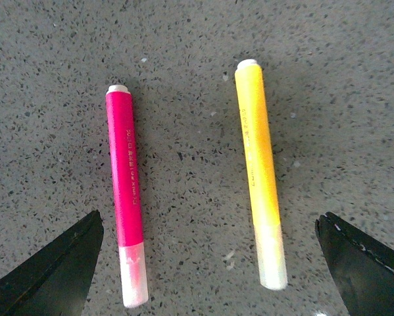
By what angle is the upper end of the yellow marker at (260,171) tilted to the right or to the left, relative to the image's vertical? 6° left
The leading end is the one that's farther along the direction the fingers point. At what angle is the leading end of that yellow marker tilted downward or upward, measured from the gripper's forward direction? 57° up
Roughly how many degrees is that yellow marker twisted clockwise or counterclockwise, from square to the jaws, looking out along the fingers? 8° CCW
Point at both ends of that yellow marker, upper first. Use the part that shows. (247,59) and (273,289)
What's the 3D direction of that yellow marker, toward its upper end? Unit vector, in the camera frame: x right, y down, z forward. [-0.10, -0.99, 0.05]
